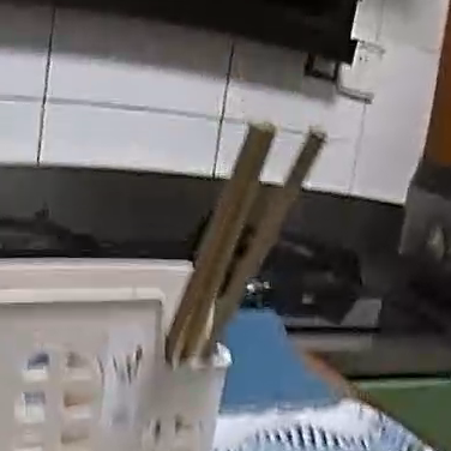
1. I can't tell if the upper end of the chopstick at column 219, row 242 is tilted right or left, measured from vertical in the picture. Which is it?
right
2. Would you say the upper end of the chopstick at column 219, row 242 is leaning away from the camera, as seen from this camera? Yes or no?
no
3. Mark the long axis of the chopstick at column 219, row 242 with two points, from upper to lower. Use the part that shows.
column 266, row 123 and column 172, row 362
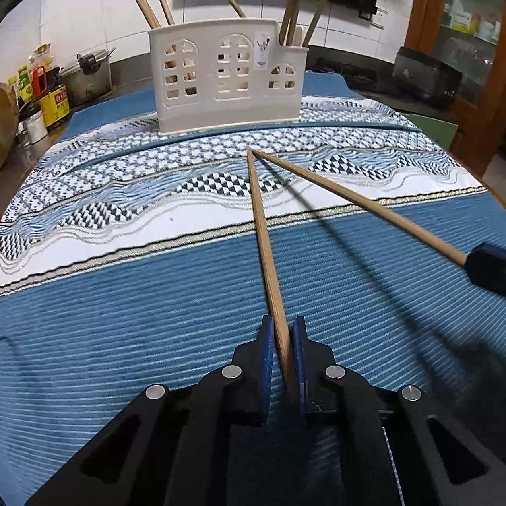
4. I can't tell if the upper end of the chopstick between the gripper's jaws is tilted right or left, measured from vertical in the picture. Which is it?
left
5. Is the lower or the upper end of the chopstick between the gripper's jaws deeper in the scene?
upper
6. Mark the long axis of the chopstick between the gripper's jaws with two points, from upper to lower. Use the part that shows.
column 247, row 148 and column 294, row 394
